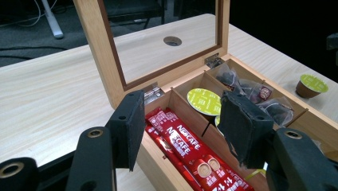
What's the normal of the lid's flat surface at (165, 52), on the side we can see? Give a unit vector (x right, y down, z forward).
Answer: (0.63, 0.21, -0.75)
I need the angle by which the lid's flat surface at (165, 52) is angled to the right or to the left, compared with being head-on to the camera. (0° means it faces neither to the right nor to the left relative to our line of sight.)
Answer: 38° right
